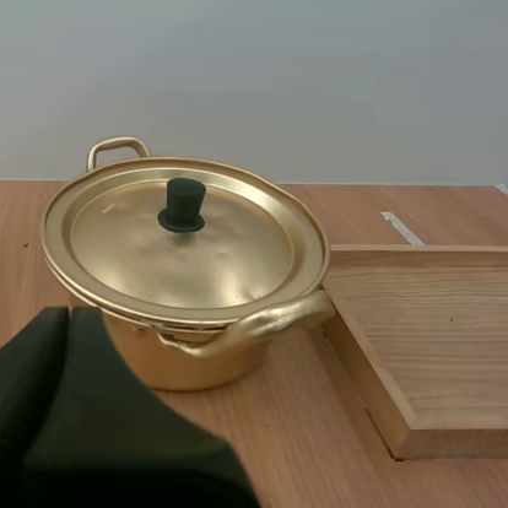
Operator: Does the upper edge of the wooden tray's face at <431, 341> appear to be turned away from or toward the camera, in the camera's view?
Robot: away
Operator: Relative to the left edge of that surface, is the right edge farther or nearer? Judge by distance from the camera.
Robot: farther
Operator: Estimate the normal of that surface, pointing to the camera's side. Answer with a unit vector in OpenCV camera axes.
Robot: (0.18, -0.81, -0.56)
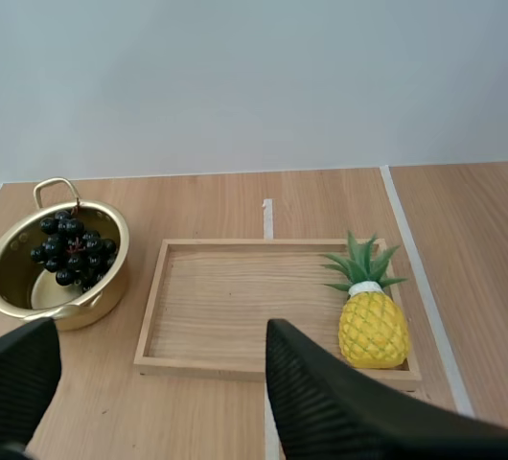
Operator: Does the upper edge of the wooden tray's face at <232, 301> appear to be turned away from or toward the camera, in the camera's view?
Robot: away
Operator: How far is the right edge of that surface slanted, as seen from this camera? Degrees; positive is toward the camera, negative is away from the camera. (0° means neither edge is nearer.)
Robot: 5
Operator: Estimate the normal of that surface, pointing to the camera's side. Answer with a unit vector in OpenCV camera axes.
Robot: (-0.04, -0.65, -0.76)
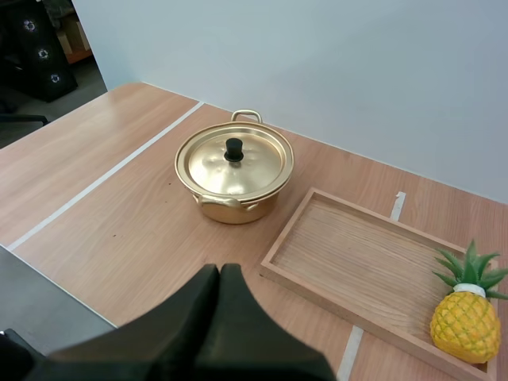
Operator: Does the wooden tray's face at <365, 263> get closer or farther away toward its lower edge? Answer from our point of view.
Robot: closer
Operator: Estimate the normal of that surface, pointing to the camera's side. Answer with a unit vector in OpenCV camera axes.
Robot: (0.01, -0.69, -0.72)
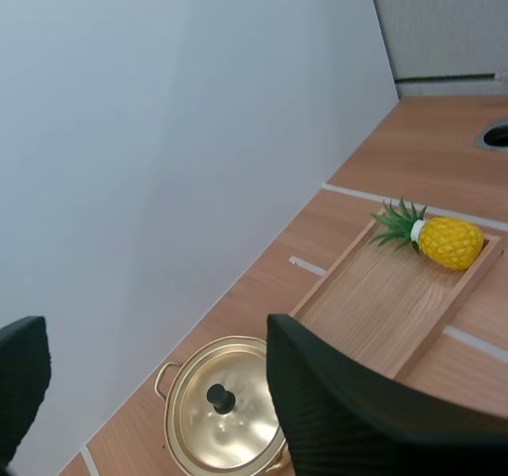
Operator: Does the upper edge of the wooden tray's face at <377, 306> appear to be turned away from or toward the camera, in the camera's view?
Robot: away
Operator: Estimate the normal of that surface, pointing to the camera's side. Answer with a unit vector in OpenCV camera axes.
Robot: (-0.42, -0.65, -0.64)
